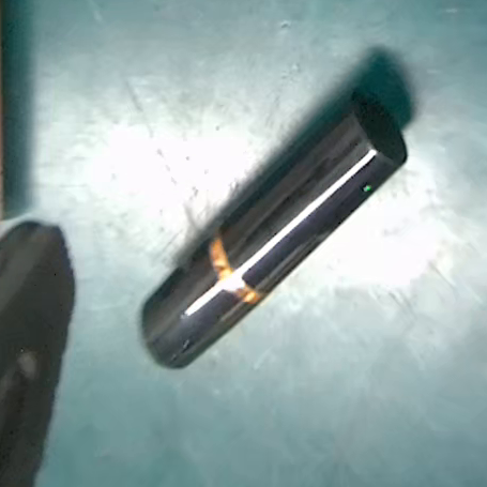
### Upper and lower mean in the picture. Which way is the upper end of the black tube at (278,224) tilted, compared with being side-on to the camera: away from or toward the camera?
Toward the camera

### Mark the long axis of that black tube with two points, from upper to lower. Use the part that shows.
(388,112) and (151,354)

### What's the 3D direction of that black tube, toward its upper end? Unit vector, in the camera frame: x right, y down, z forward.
x=0.64, y=-0.55, z=-0.53

